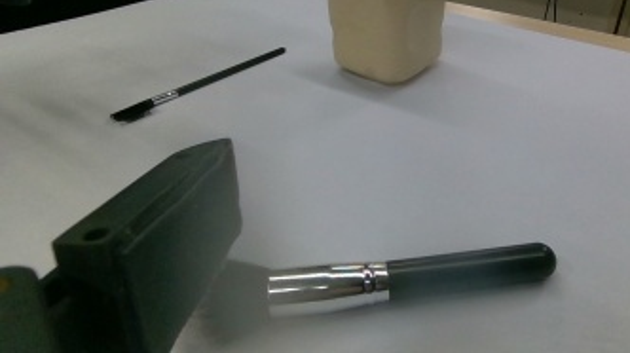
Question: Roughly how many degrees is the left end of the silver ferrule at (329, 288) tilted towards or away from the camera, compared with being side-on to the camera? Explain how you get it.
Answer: Ends: left (268, 297); right (387, 280)
Axis, right to left (right, down, forward): [-0.99, 0.11, 0.12]
Result: 6 degrees away from the camera.

